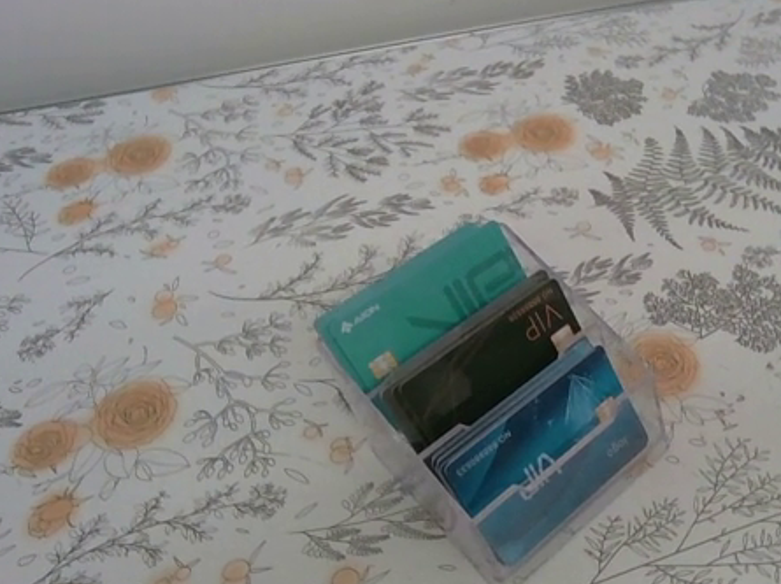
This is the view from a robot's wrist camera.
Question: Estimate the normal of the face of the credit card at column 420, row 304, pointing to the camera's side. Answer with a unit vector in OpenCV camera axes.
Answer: [0.27, -0.08, -0.96]

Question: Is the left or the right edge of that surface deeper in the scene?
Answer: Right.

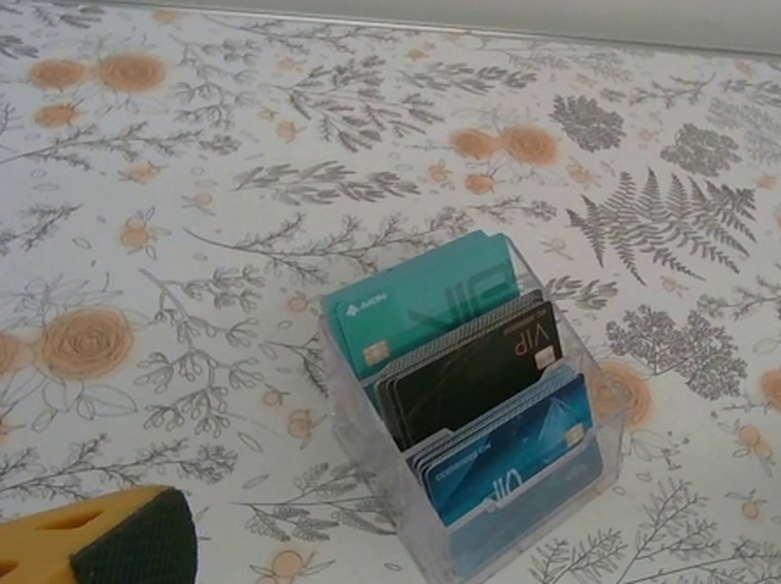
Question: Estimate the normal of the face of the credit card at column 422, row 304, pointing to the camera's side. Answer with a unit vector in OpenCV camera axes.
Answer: [0.44, 0.08, -0.89]

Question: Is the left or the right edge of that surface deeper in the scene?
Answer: Right.

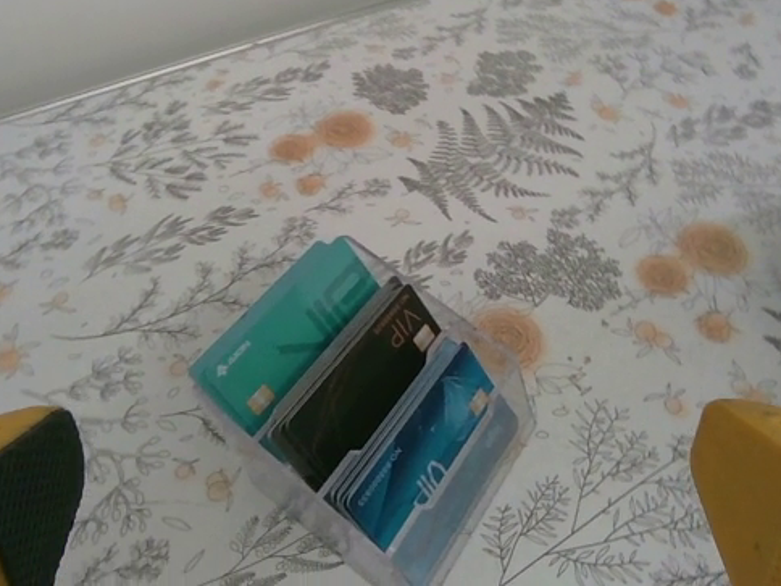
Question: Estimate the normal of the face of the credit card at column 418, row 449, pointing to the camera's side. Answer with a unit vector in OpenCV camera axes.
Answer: [0.59, -0.02, -0.81]

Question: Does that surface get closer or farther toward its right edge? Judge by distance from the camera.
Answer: Farther.

